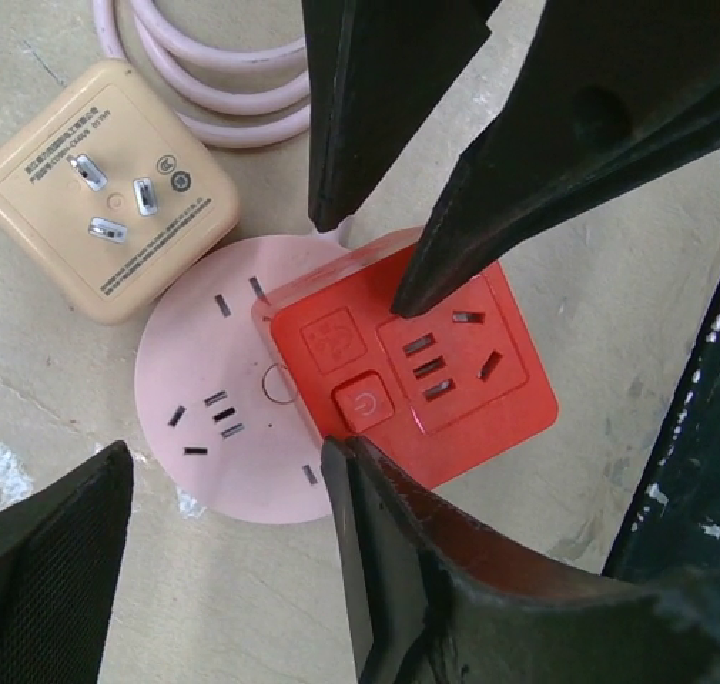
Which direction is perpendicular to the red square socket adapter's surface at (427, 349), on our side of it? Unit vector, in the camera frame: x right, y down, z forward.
[0.24, 0.10, -0.96]
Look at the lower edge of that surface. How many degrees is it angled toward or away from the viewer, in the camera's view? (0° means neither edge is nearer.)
away by 7°
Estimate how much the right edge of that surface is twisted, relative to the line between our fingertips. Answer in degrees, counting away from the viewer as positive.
6
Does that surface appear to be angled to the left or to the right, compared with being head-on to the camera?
right
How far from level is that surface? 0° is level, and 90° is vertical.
1°
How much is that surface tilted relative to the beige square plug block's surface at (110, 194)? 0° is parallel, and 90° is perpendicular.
4°
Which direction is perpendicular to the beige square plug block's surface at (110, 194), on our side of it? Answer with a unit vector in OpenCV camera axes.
[0.27, 0.16, -0.95]
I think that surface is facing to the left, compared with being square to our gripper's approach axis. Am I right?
nope
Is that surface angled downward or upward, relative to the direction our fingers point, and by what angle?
up by 39°
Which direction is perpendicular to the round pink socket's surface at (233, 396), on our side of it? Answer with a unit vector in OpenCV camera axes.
[0.25, 0.12, -0.96]
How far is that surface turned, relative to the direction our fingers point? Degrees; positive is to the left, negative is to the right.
-8
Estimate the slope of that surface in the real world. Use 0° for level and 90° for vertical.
0°
